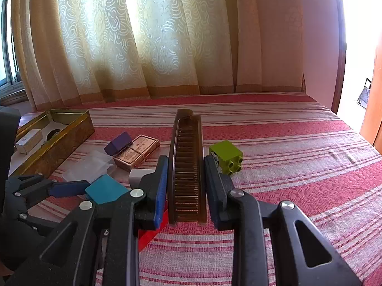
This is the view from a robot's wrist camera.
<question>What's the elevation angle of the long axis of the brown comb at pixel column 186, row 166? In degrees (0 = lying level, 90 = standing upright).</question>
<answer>21 degrees</answer>
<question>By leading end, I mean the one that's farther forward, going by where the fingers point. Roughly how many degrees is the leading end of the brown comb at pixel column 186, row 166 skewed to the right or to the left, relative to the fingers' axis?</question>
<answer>right by 1 degree</answer>
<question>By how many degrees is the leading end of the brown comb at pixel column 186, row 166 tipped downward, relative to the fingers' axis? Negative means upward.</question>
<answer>-32</answer>
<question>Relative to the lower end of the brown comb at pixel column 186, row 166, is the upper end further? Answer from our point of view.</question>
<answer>yep</answer>
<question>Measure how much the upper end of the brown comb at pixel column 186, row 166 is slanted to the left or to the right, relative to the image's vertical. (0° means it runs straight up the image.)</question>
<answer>0 degrees</answer>
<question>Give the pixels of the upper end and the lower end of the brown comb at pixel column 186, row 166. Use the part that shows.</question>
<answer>column 187, row 109 and column 186, row 224</answer>
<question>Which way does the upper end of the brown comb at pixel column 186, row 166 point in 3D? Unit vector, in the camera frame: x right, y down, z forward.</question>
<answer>(-0.01, -0.83, 0.56)</answer>
